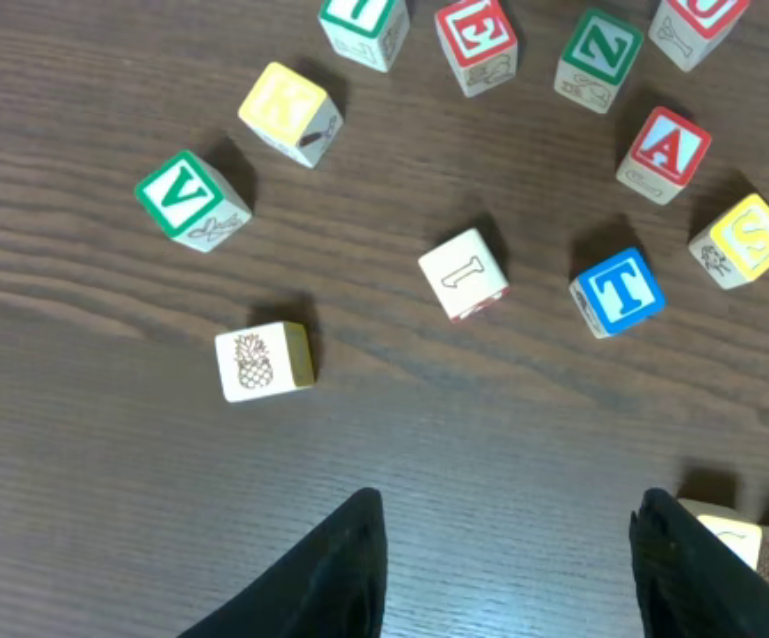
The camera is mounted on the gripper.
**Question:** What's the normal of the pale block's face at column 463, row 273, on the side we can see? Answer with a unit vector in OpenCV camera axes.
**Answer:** x=-0.21, y=-0.07, z=-0.97

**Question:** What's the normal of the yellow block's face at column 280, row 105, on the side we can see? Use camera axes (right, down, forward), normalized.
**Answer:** x=-0.21, y=-0.05, z=-0.98

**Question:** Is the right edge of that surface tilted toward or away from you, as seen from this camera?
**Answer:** toward

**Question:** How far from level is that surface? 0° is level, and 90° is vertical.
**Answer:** 2°

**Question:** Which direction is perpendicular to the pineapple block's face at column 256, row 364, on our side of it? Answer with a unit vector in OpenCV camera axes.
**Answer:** x=-0.18, y=-0.07, z=-0.98

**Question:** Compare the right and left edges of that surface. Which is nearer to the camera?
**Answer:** right

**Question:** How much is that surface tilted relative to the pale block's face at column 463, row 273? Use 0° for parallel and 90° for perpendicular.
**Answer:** 2°

